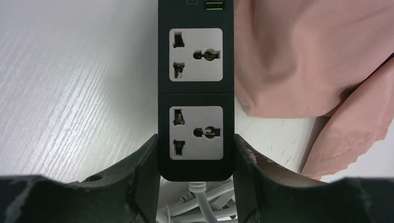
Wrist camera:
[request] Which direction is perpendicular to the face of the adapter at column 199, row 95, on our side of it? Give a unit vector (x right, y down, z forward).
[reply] (-0.04, 0.03, -1.00)
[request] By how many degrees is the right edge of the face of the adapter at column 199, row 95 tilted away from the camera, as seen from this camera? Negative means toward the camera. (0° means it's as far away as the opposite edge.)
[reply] -1
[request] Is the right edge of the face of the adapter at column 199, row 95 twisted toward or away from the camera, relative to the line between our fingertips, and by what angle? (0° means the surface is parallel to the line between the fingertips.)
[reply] 1 degree toward
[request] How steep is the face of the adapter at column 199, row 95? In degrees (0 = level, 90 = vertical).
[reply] 24 degrees
